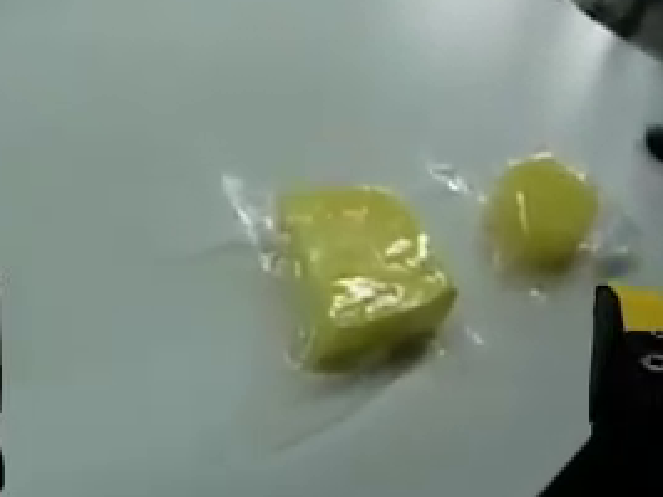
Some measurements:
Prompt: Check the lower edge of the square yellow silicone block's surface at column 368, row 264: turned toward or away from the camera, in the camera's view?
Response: Toward

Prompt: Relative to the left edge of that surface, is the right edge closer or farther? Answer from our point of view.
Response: Farther

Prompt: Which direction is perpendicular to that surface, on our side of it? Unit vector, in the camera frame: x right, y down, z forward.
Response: x=0.25, y=-0.59, z=-0.77

